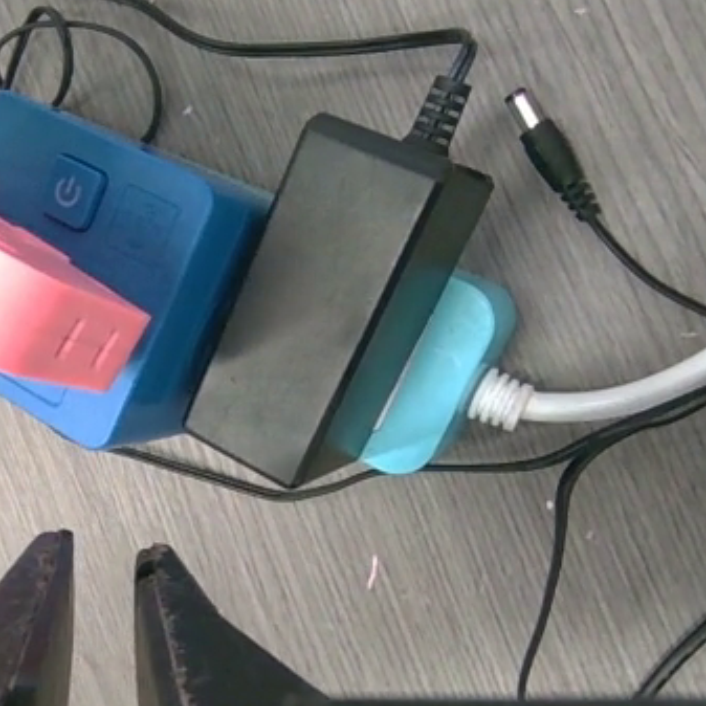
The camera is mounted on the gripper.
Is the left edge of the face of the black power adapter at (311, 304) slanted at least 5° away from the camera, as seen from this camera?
Yes
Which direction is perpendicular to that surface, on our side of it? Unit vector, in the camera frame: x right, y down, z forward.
(-0.31, 0.04, -0.95)
